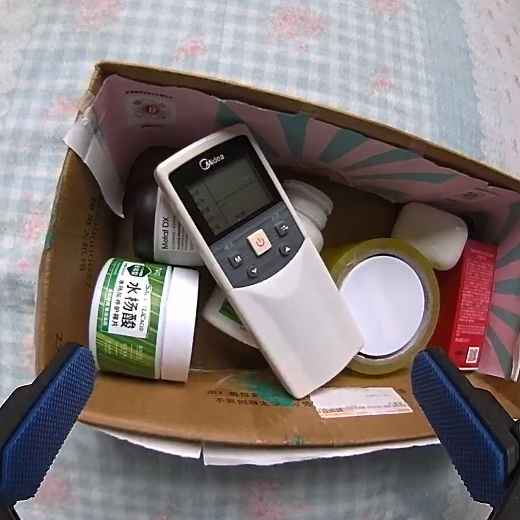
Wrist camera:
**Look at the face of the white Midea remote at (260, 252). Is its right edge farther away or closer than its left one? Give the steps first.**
Normal (right, down, forward): (0.28, 0.10, -0.96)
Result: Farther away.

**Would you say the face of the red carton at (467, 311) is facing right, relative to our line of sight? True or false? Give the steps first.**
Normal (right, down, forward): (0.14, -0.02, -0.99)
Result: True.

